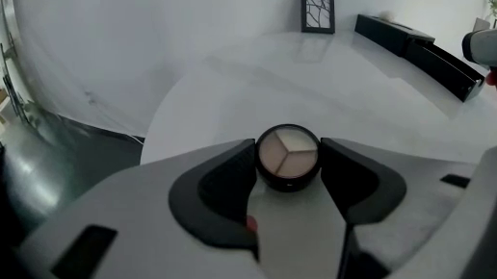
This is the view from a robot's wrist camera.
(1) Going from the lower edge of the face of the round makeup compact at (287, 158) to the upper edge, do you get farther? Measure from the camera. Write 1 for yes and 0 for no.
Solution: 1
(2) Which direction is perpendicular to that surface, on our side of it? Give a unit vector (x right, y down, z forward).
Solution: [-0.24, -0.36, -0.90]
